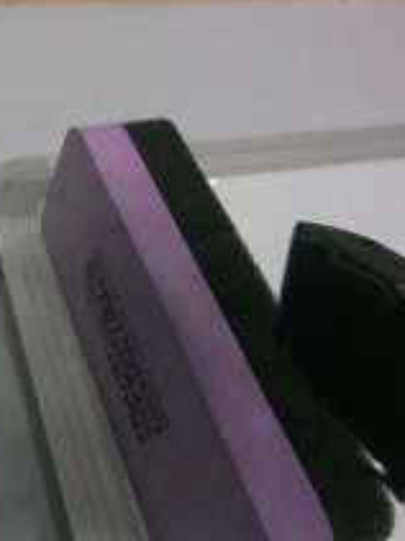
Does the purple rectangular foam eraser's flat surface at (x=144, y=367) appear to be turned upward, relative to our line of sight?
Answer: nope
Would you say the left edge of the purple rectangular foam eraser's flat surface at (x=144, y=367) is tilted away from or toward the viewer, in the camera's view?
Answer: away
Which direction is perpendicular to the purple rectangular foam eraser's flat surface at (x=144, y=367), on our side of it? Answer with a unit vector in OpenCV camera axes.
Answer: (-0.80, 0.15, -0.58)
